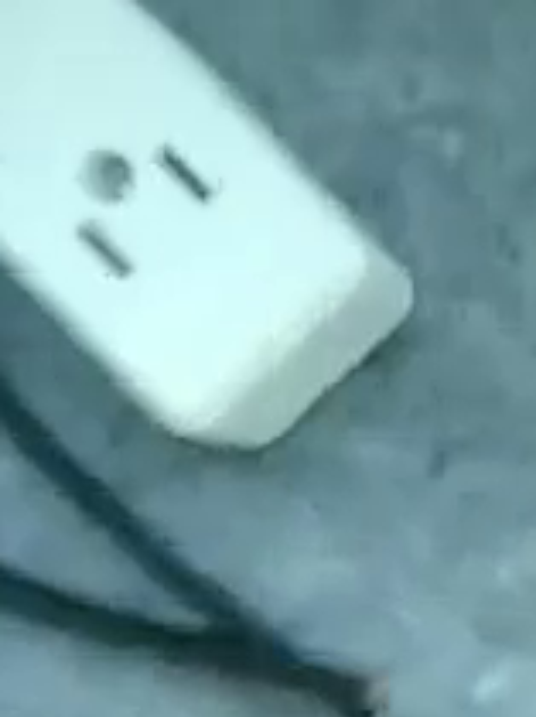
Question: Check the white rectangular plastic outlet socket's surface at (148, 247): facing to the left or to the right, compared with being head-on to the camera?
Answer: left

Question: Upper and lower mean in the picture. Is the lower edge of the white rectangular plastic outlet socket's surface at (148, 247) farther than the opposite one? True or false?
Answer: false

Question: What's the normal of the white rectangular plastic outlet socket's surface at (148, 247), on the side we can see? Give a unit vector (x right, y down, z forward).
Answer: (-0.17, -0.39, -0.90)

